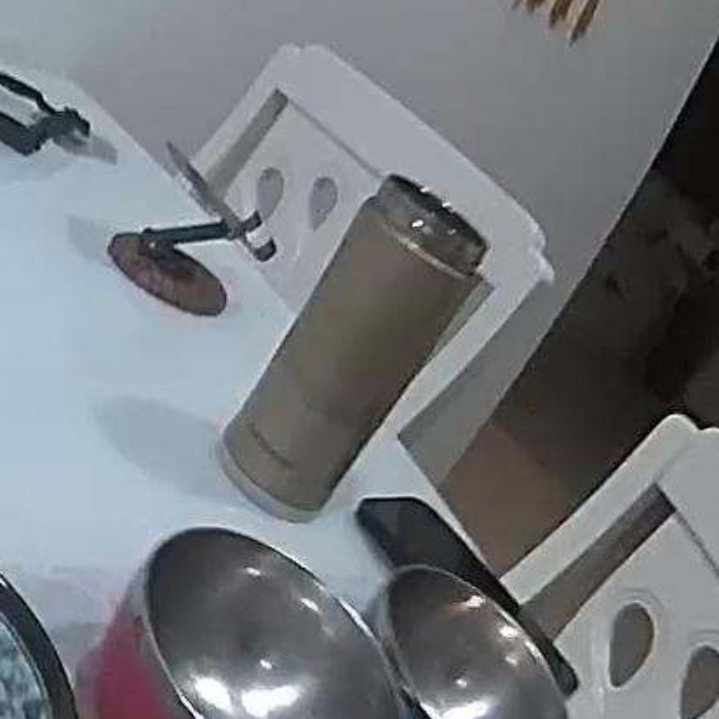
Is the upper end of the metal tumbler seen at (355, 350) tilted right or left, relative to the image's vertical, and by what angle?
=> right by 31 degrees
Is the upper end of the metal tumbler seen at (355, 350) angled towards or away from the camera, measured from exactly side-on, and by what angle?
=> towards the camera by 18 degrees
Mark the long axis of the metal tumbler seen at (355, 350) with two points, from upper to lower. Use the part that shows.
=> (440, 200) and (262, 497)
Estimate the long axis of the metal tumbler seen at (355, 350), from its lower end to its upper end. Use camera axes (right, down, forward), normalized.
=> (0.53, -0.79, -0.31)
